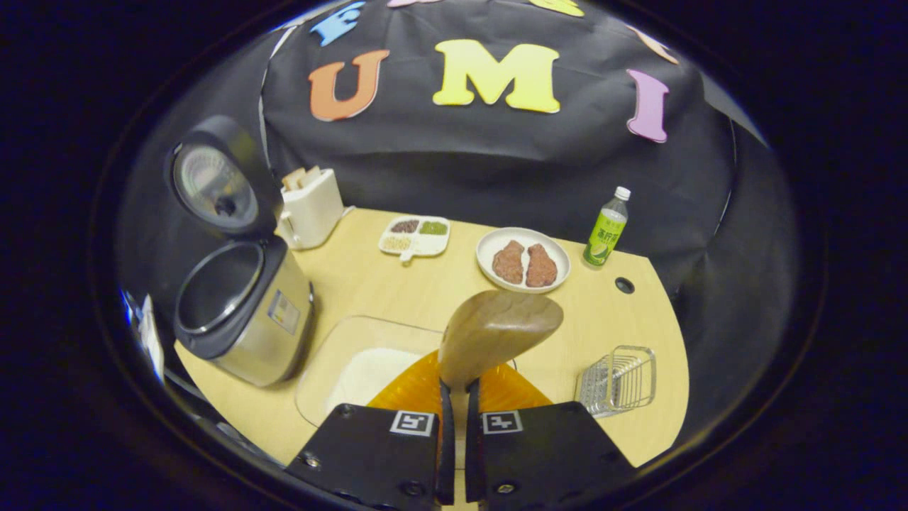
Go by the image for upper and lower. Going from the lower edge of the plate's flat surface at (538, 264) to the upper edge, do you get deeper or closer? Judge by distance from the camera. deeper
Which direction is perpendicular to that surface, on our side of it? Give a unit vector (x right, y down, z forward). (-0.03, -0.75, -0.66)
